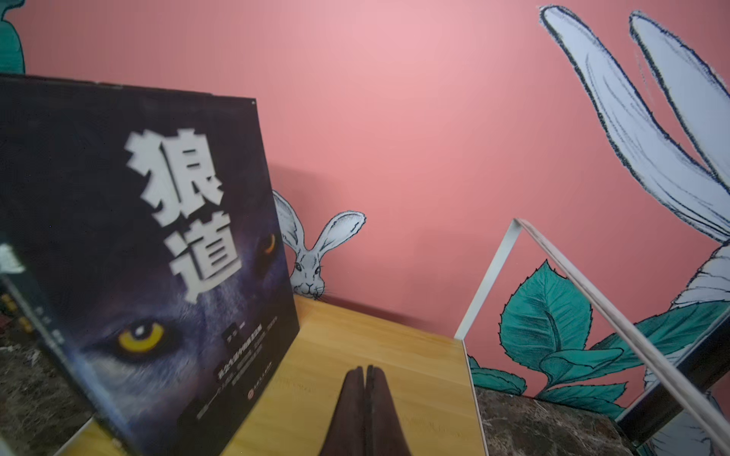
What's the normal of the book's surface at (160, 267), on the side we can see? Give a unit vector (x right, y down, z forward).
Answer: [0.96, 0.00, -0.28]
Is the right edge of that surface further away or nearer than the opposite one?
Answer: further away
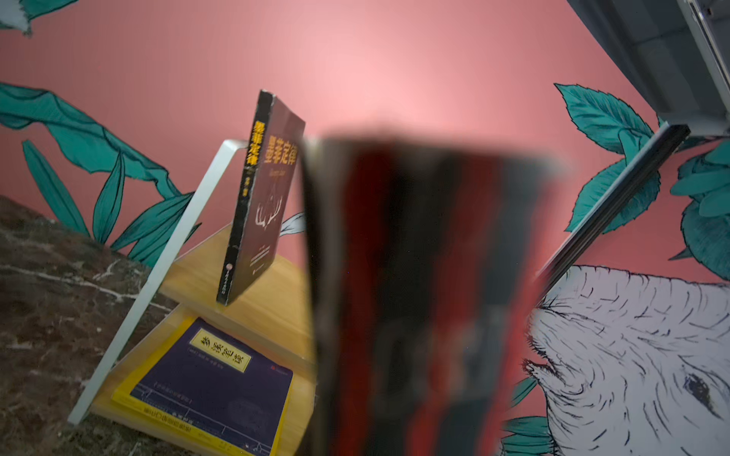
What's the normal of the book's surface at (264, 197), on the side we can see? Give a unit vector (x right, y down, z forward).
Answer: [0.95, 0.32, 0.05]
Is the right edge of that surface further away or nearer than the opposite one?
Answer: further away
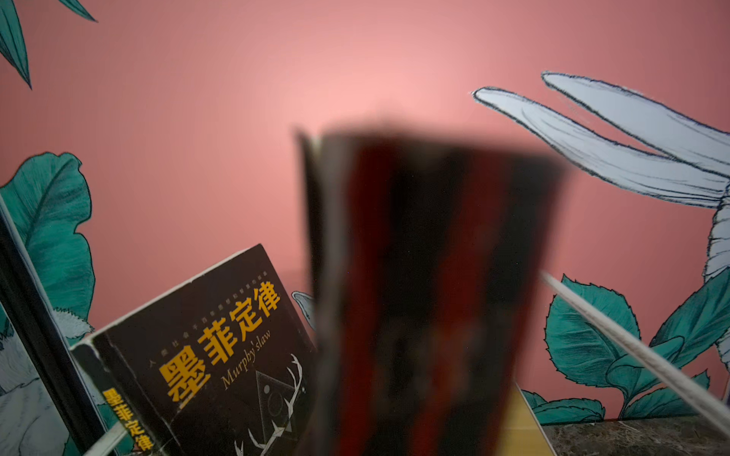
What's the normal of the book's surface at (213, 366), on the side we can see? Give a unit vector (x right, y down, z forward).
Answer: [0.89, -0.38, -0.26]
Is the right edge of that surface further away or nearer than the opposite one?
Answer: further away
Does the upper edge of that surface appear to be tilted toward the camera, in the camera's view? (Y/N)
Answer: N
